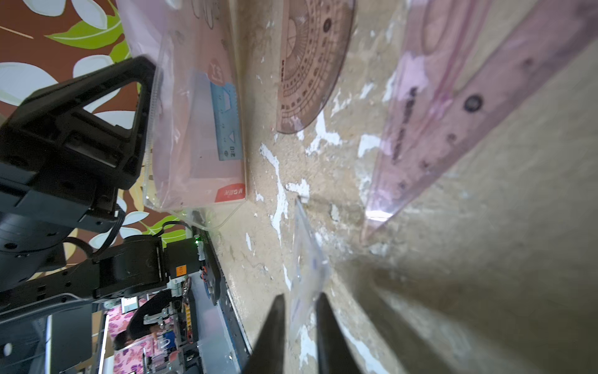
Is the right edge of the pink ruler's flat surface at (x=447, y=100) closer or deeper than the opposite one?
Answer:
closer
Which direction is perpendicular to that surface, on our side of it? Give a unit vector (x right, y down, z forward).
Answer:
(-0.82, 0.11, -0.56)
